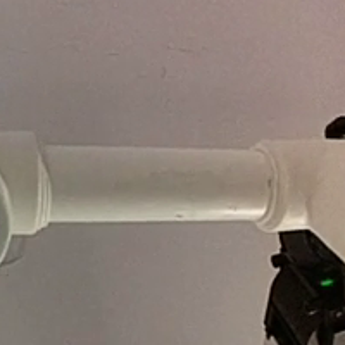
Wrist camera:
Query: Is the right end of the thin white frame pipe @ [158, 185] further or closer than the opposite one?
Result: further
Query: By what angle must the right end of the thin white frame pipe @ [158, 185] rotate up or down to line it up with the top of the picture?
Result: turn it 1° down
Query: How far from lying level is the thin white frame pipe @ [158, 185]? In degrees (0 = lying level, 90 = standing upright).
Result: 84°
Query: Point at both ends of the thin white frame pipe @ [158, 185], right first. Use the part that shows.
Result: [271, 184] and [44, 187]
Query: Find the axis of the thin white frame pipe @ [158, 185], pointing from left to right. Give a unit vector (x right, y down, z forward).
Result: [0.90, 0.00, 0.43]
